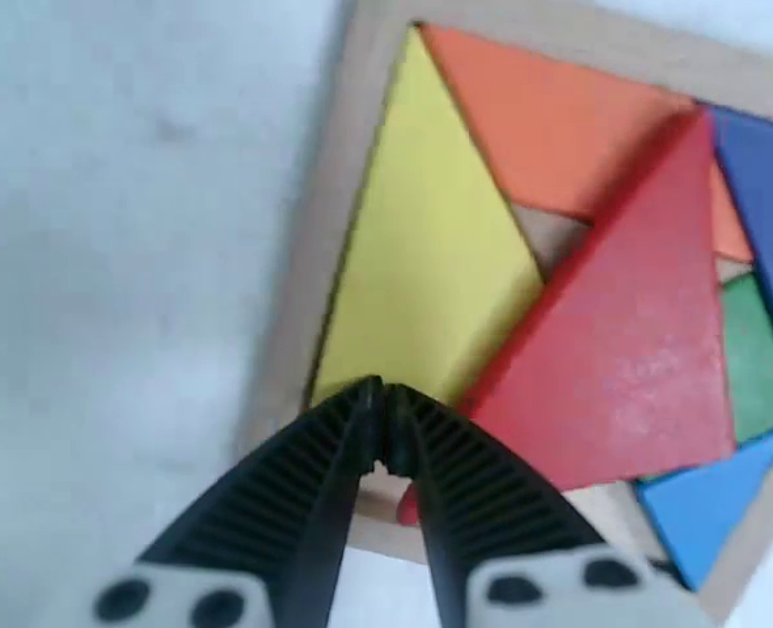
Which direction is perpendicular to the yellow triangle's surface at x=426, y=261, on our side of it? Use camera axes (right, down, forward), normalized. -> (-0.11, 0.36, -0.93)
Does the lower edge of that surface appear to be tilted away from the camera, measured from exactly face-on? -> yep
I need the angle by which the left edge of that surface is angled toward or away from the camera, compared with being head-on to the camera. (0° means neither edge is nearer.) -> away by 3 deg
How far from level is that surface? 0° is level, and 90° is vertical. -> 5 deg
